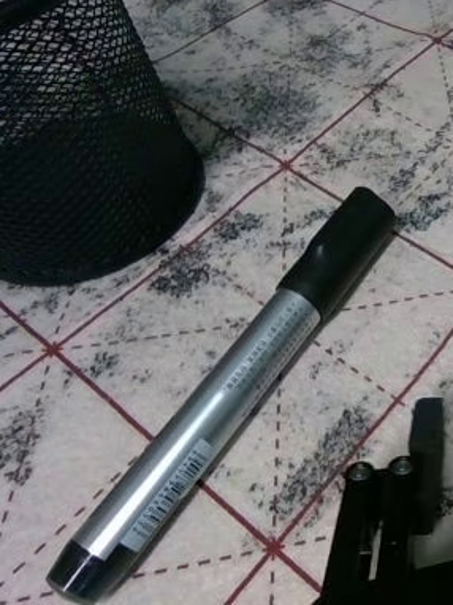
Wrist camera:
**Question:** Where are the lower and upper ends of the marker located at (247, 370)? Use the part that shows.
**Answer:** (66, 596) and (383, 200)

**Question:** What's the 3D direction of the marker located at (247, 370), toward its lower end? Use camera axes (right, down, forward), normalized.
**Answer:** [-0.61, 0.75, -0.27]

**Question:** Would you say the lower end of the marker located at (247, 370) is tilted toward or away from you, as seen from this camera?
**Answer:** toward me

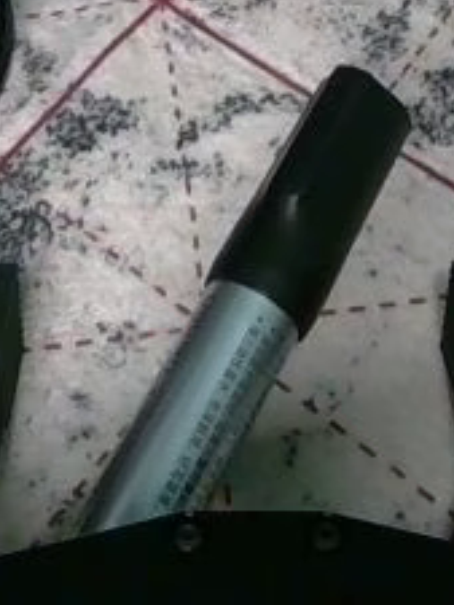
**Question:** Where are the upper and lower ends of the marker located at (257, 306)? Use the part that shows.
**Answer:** (385, 84) and (115, 553)

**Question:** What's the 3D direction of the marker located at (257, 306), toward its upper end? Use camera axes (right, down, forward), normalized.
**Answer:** [0.50, -0.81, 0.29]

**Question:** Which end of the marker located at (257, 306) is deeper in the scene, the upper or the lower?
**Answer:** the upper end

